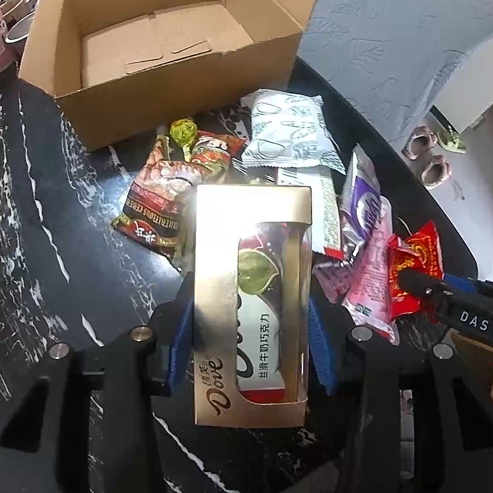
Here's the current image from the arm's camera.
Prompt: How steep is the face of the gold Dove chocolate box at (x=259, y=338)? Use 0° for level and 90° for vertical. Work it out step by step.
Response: Normal (right, down, forward): x=-0.02, y=-0.04, z=-1.00
Up: x=0.10, y=-0.21, z=-0.97
Result: 12 degrees

